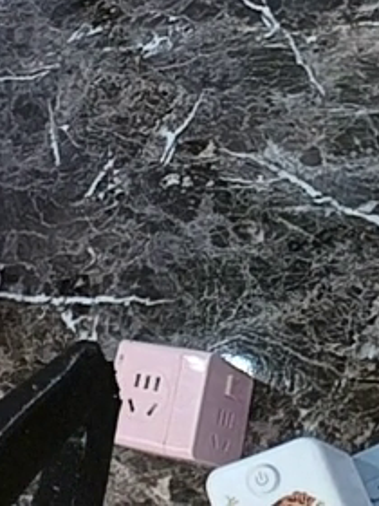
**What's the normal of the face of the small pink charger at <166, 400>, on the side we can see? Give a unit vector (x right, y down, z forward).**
(-0.45, -0.42, -0.78)

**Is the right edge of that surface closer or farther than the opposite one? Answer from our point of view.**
Closer.

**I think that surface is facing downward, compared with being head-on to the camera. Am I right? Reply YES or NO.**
NO

